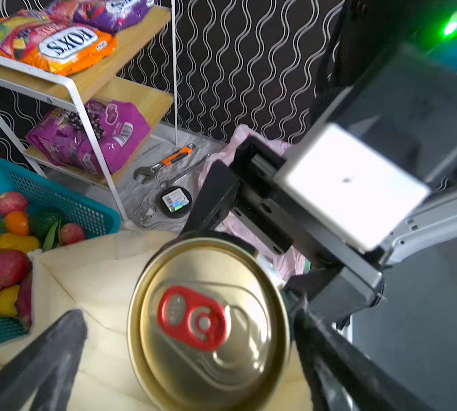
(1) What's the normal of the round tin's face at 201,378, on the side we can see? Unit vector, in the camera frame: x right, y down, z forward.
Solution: [0.01, -0.26, -0.96]
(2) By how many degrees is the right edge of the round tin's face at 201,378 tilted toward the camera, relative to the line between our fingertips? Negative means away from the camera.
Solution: 9
